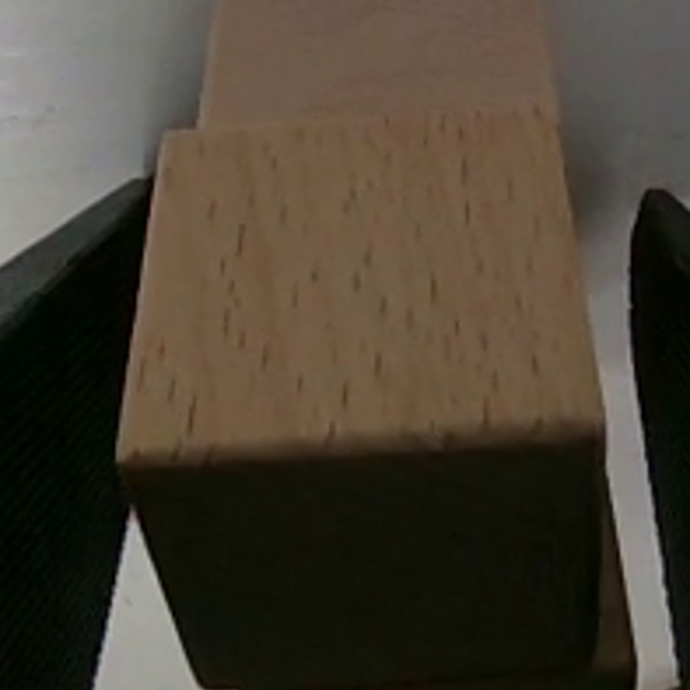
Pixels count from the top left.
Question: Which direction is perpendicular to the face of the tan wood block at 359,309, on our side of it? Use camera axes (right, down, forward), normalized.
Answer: (-0.10, -0.58, -0.81)

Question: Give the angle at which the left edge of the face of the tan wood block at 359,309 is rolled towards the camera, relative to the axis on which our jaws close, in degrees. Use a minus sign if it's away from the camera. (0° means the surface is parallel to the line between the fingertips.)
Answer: -3

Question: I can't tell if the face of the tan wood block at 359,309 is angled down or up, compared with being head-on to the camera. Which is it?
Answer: up

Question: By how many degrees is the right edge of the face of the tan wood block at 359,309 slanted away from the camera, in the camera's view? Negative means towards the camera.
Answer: -7

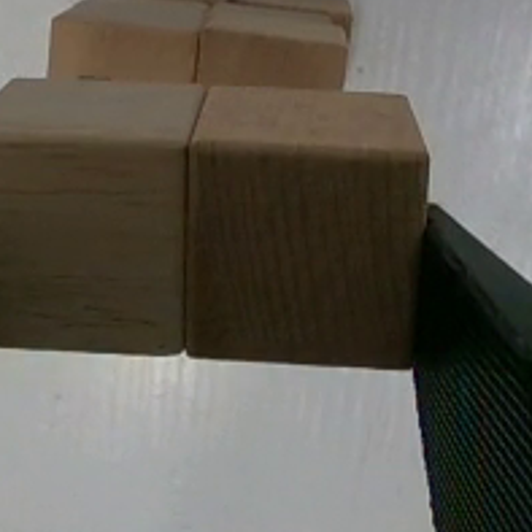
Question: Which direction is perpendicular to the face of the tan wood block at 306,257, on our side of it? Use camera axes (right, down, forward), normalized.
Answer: (-0.04, 0.39, -0.92)

